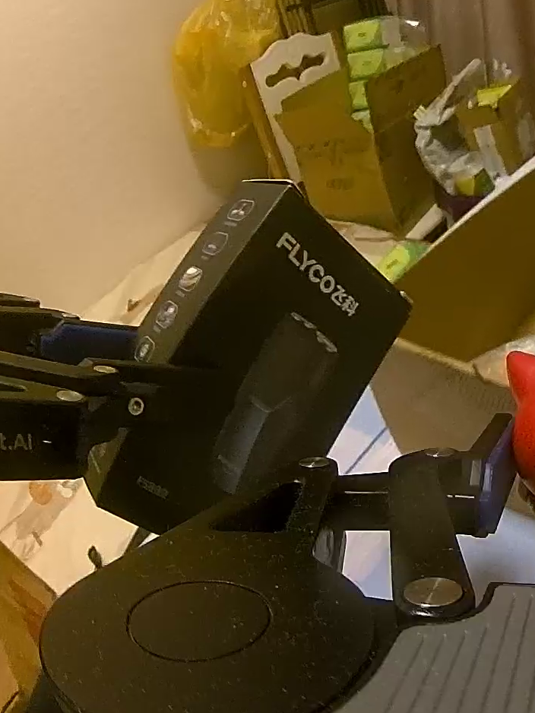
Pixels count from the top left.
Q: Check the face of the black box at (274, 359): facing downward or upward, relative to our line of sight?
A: Down.
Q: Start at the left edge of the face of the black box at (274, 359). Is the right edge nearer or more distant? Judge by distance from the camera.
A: More distant.
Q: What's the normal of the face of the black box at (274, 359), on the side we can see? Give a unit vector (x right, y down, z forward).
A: (0.37, 0.21, -0.91)
